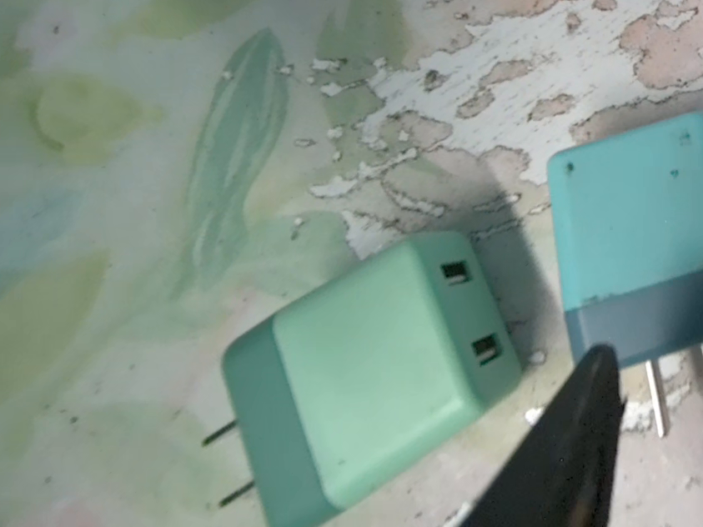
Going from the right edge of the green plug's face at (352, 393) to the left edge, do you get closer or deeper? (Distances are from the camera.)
deeper
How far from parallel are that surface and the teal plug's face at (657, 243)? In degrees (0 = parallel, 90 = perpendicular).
2°
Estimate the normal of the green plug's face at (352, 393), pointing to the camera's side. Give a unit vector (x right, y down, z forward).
[-0.58, 0.02, -0.81]
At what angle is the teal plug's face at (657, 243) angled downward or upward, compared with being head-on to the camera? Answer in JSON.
{"direction": "down", "degrees": 1}
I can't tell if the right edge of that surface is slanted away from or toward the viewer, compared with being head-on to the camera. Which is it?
toward
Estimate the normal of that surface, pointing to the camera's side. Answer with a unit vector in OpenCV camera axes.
[-0.59, 0.00, -0.81]
